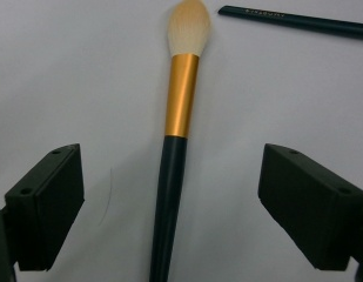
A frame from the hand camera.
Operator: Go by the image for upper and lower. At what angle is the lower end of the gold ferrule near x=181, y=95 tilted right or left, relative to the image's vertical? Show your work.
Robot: Ends: lower x=176, y=135; upper x=186, y=53
Result: 7° left.
